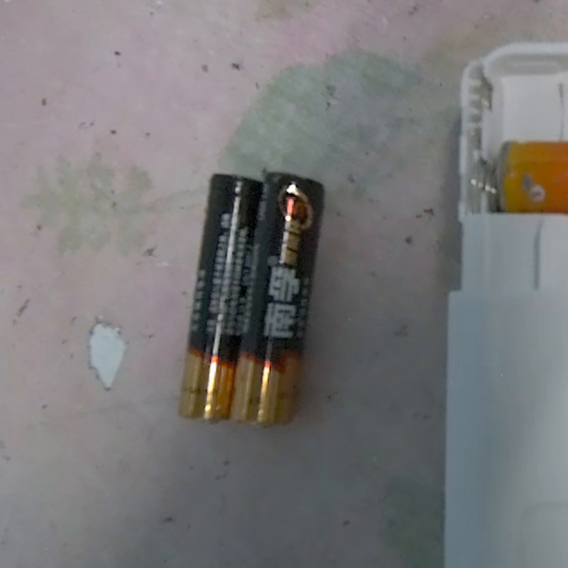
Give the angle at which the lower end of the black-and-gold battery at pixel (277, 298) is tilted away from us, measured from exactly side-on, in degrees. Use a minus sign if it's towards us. -2
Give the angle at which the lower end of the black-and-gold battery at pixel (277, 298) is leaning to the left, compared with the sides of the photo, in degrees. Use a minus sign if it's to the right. 7
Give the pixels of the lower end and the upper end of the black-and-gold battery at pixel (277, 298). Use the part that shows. (263, 425) and (292, 174)
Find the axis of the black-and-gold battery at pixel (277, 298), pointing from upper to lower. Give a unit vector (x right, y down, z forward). (-0.11, 0.99, -0.05)
